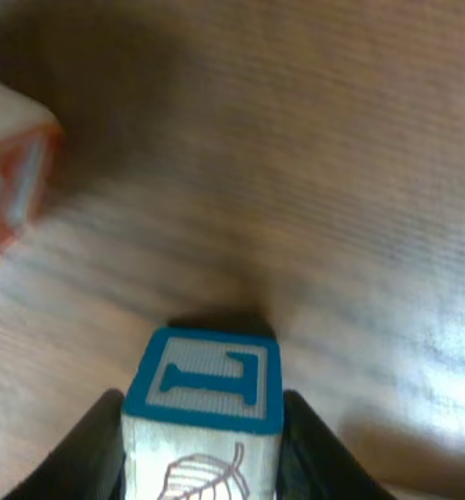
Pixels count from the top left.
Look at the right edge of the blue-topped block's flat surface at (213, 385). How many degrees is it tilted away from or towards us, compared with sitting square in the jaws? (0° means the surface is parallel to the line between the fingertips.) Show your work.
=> Normal (right, down, forward): [0.07, -0.93, -0.35]
Line between the fingertips: [1.00, 0.01, 0.07]
Result: Away by 2°.
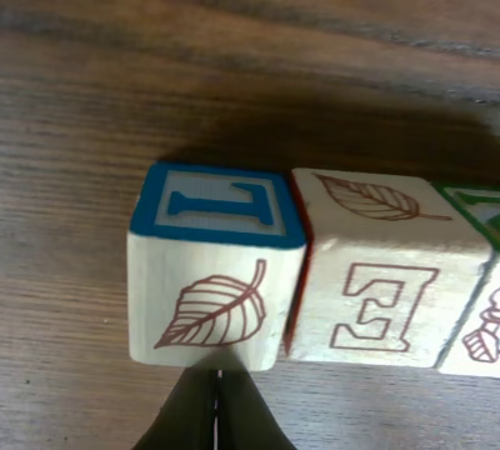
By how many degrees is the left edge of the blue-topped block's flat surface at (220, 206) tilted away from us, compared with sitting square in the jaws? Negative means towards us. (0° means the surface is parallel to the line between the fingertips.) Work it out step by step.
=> Normal (right, down, forward): [0.13, -0.85, -0.51]
Line between the fingertips: [1.00, 0.01, 0.08]
Result: -5
